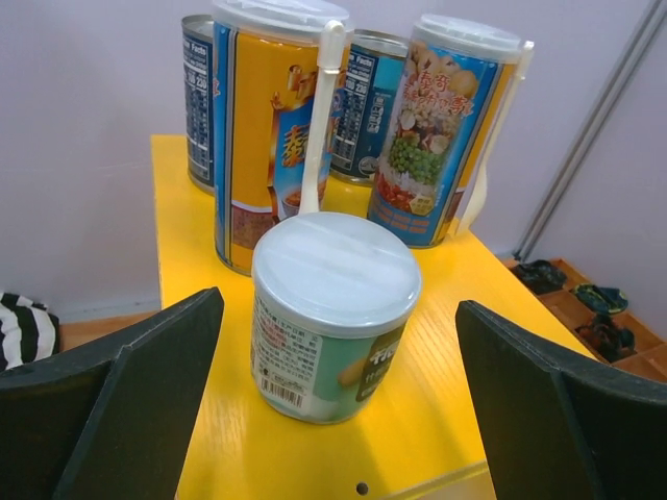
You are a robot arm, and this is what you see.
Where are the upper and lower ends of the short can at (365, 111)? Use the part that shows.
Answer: (385, 33) and (347, 181)
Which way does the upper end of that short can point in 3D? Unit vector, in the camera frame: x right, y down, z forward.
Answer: x=0.20, y=-0.77, z=-0.60
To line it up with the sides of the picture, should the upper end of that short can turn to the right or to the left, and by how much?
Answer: Turn it 14 degrees left.
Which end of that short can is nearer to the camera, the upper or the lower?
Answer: Upper.
